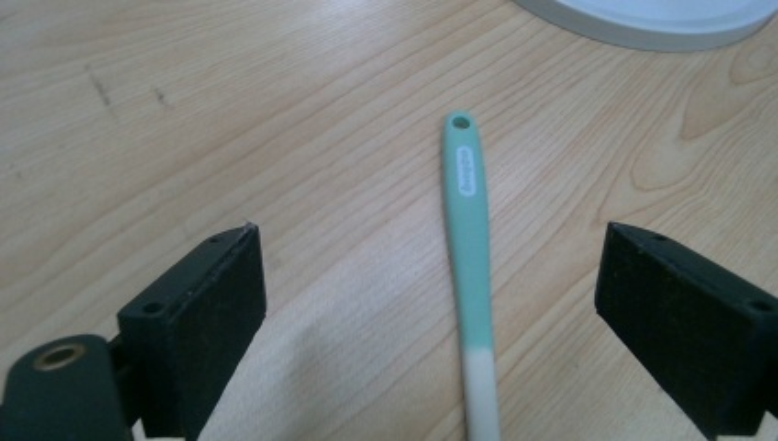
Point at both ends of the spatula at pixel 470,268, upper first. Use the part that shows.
457,112 and 482,440
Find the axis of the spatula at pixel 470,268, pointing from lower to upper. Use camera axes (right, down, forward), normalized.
[0.01, -0.91, 0.41]
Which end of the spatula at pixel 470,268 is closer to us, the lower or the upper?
Lower.
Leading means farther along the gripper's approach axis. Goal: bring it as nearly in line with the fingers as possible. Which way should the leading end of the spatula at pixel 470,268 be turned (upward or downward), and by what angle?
Turn it down by 49 degrees.
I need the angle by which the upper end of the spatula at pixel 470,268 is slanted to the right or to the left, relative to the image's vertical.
Left by 4 degrees.
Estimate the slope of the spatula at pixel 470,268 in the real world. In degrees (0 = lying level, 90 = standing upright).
2 degrees.
